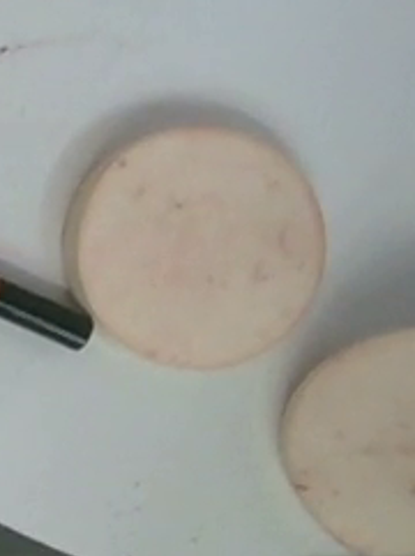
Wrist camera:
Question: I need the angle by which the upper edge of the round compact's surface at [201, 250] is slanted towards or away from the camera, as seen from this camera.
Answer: Towards by 1 degree.

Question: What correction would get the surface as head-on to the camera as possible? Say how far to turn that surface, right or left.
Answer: Turn it left by 31 degrees.

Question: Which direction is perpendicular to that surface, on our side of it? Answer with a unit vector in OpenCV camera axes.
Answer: (0.52, 0.04, -0.85)

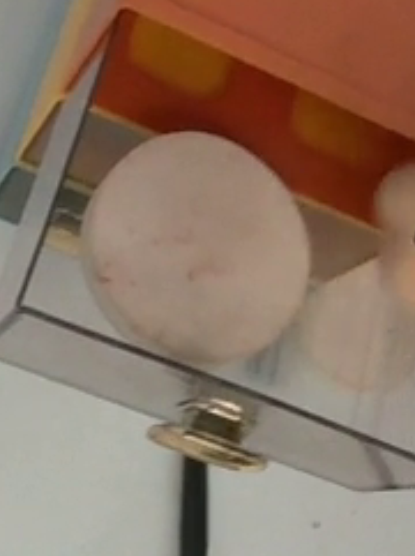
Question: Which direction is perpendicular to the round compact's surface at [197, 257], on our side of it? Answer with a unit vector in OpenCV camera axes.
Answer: (0.39, -0.24, -0.89)

